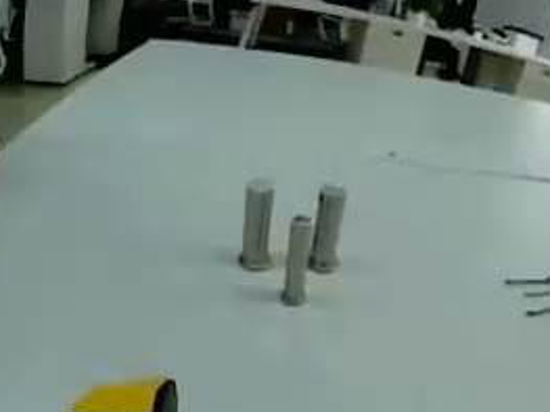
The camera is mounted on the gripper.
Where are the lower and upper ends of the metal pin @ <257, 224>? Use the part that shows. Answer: <254, 271> and <261, 178>
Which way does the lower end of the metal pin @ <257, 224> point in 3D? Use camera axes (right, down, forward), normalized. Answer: x=-0.10, y=0.88, z=0.46
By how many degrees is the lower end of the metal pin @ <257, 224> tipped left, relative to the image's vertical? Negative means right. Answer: 4
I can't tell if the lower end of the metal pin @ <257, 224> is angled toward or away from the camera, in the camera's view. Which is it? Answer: away
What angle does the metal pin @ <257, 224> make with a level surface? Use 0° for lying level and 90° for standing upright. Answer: 87°
